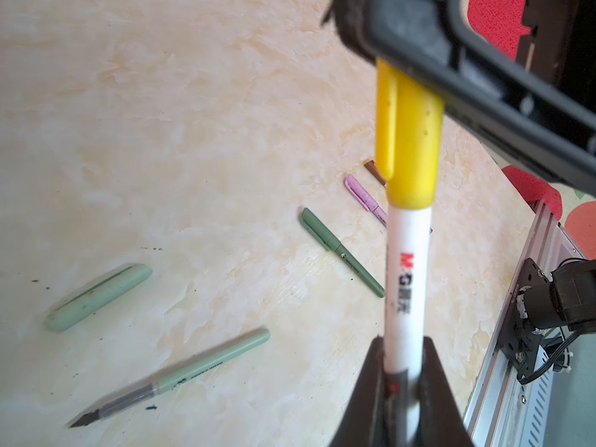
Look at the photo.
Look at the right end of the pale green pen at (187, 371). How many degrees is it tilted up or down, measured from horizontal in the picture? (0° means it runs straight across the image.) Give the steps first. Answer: Ends: right (269, 332); left (70, 428)
Result: 26 deg up
